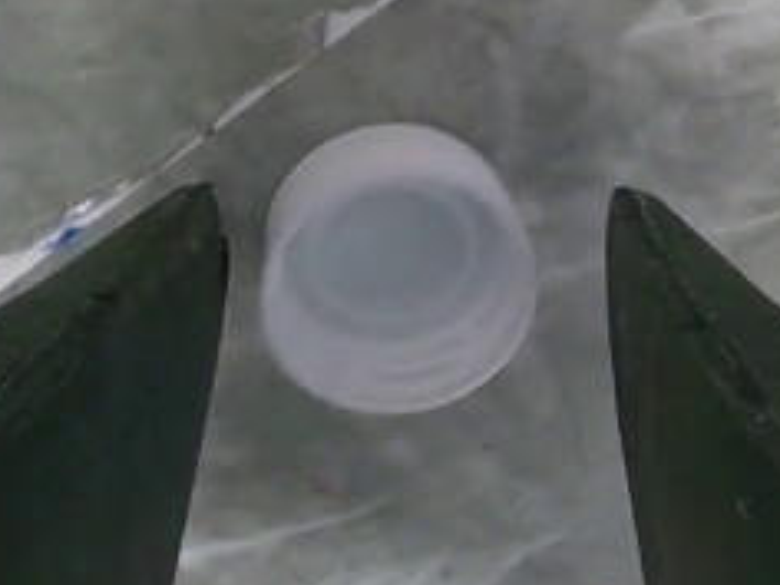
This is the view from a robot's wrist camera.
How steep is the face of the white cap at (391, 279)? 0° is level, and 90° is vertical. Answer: 6°
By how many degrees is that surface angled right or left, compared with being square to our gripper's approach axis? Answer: Right by 14°
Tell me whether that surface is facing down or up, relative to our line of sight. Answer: Down
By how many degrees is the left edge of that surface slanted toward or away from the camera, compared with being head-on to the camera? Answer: Toward by 10°
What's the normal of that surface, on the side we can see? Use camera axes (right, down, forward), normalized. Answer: [0.15, 0.45, -0.88]
